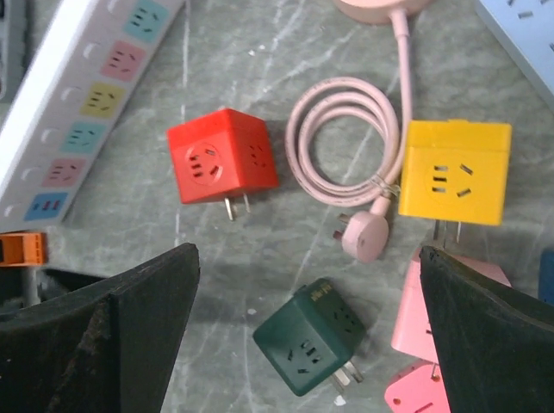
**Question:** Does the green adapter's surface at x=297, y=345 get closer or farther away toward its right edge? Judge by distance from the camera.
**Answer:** Closer

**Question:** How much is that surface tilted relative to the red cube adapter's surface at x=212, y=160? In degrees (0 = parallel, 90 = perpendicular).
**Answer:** 1 degree

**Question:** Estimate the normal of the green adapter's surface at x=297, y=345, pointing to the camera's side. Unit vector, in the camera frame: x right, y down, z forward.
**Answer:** x=-0.41, y=0.04, z=-0.91

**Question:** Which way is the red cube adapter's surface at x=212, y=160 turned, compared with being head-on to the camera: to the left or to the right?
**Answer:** Left

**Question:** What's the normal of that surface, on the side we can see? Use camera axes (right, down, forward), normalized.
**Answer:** x=-0.43, y=0.04, z=-0.90

